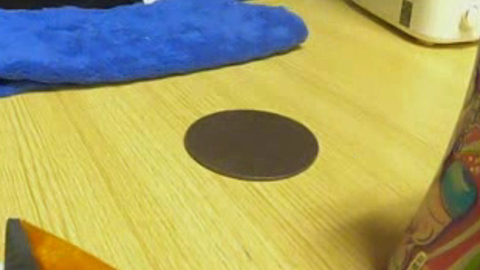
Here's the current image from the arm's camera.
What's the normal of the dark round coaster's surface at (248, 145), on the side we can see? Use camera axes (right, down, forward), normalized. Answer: (0.11, -0.84, -0.54)
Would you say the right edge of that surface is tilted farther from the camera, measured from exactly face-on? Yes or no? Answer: yes
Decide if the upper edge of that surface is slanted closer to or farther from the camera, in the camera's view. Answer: farther from the camera
